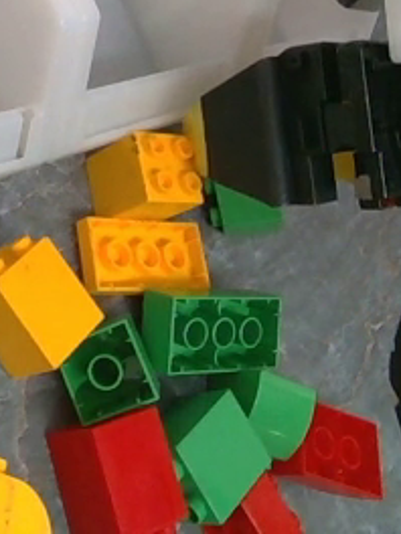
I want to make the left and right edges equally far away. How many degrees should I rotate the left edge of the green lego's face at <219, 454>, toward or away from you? Turn it 43 deg away from me.
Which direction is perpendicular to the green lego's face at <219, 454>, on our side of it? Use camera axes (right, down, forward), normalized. x=0.67, y=-0.25, z=-0.70
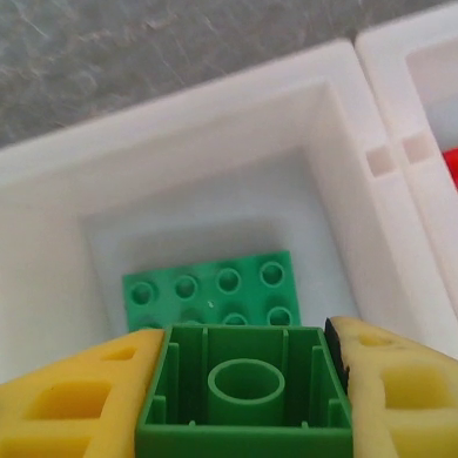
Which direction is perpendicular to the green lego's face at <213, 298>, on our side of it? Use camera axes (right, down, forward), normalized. x=-0.01, y=-0.05, z=-1.00
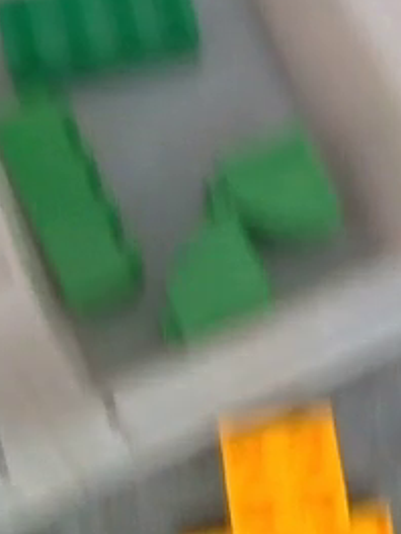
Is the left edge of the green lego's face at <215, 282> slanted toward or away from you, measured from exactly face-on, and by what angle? 4 deg toward.
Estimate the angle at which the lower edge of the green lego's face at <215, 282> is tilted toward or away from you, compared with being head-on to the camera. 9 deg toward.
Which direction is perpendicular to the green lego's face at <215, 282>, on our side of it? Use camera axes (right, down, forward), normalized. x=0.05, y=-0.18, z=-0.98
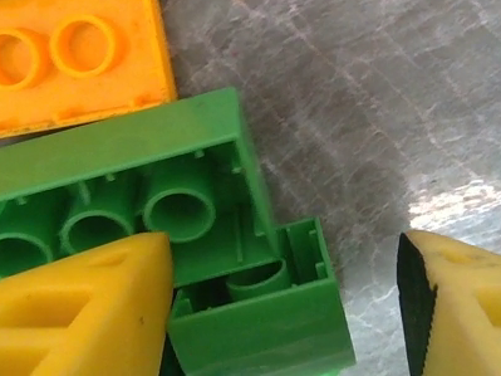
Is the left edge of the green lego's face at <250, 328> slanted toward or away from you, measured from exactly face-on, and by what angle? 0 deg.
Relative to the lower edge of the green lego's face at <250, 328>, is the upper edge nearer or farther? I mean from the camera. Nearer.
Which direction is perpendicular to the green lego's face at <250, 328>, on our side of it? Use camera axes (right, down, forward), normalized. x=0.00, y=0.35, z=-0.94
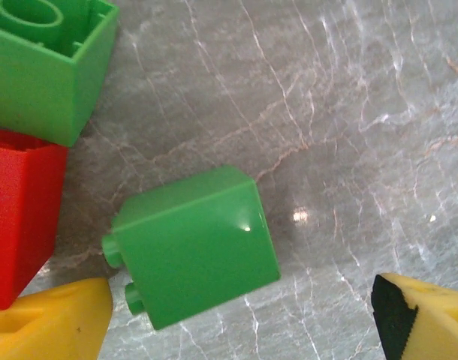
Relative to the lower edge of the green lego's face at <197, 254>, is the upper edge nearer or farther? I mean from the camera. Nearer.
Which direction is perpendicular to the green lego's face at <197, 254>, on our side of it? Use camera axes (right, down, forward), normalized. x=0.22, y=0.14, z=-0.97
